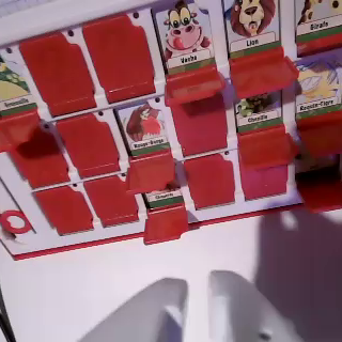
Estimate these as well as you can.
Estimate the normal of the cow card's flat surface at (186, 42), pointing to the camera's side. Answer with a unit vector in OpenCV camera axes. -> (0.00, 0.54, -0.84)
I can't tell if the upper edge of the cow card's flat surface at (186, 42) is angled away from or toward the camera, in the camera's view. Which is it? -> toward
